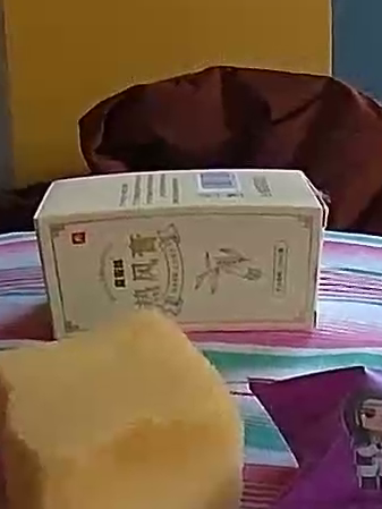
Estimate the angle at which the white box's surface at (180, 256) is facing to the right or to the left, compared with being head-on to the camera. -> Right by 1°.
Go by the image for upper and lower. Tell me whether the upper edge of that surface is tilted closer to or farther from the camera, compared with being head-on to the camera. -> Closer.
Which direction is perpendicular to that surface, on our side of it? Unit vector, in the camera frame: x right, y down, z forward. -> [0.03, 0.33, -0.94]
